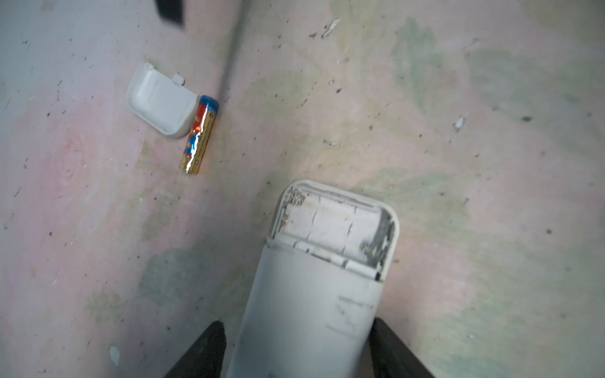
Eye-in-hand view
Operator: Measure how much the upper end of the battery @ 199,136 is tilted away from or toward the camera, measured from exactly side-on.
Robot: 4° away from the camera.
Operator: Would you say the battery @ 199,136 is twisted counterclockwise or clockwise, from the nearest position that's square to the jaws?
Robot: Clockwise.
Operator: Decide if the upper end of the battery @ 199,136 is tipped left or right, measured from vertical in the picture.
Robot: Right.
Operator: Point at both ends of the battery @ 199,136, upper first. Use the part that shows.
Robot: 211,98 and 186,173
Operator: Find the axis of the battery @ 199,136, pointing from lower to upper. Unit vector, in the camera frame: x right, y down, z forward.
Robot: x=0.36, y=-0.93, z=0.04
